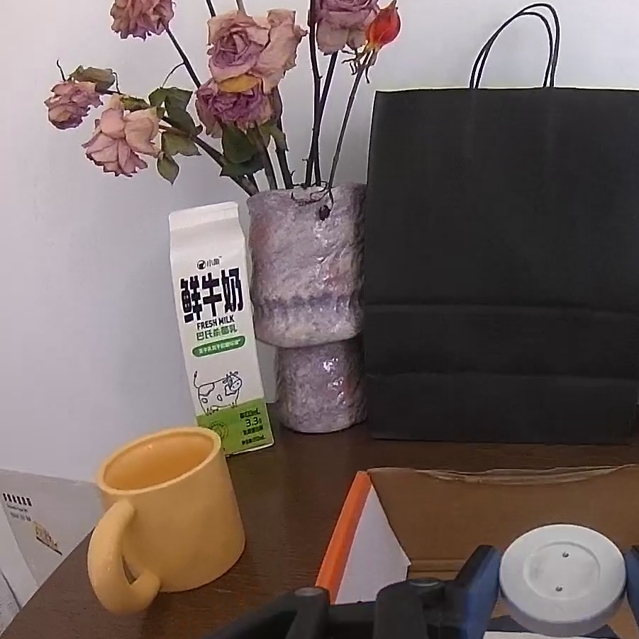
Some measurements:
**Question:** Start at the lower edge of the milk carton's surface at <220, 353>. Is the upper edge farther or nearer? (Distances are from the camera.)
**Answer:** nearer

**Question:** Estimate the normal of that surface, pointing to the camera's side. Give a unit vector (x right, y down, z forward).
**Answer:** [0.27, 0.13, -0.95]

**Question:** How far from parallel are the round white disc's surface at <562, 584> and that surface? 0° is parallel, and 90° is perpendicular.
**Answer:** 74 degrees

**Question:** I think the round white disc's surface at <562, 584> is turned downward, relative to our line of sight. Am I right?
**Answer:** no

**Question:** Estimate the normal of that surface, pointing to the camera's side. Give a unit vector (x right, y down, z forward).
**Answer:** [-0.26, -0.84, -0.47]

